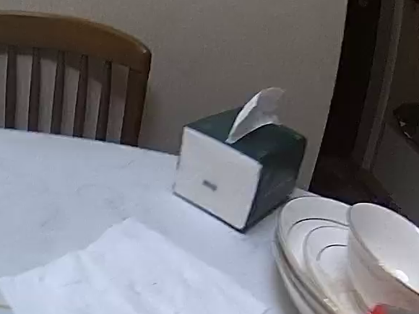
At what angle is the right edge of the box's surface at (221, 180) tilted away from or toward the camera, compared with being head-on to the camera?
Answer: 28 degrees toward
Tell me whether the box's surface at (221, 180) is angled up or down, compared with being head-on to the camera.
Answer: down
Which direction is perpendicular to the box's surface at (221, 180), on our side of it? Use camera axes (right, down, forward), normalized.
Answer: (-0.47, 0.24, -0.85)
